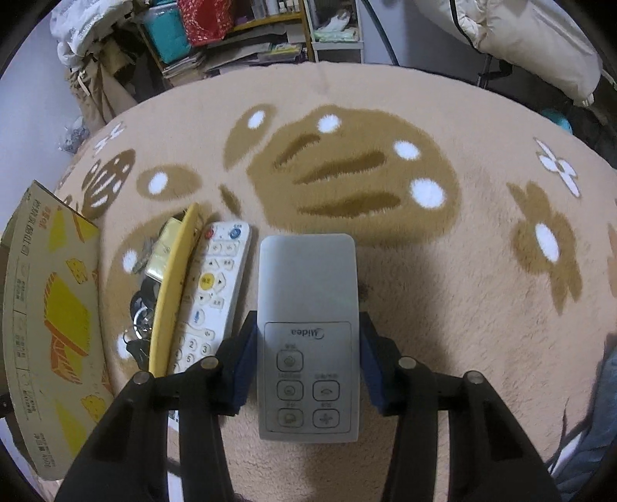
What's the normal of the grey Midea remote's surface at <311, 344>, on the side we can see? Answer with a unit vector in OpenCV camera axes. (-0.06, -0.35, -0.94)
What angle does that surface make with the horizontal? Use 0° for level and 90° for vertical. 5 deg
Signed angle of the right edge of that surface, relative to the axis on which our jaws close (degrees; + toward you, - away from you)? 4
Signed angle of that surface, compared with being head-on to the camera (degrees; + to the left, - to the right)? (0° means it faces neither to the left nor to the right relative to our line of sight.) 3
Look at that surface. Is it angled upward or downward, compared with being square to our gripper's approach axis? Up
